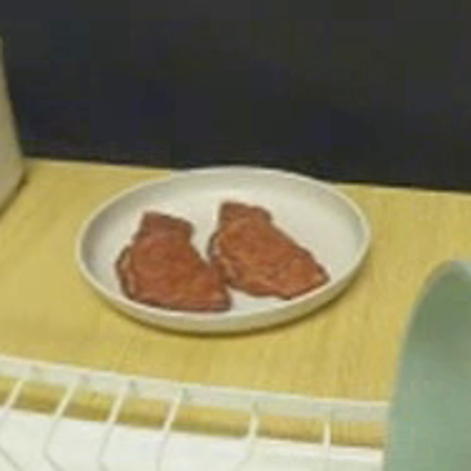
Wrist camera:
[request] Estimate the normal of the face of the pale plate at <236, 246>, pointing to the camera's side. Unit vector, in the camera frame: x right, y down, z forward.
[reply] x=-0.07, y=-0.79, z=-0.61
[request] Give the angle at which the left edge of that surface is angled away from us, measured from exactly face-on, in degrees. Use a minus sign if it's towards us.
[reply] 7
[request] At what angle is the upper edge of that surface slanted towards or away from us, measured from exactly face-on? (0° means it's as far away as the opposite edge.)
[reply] away from us by 52°
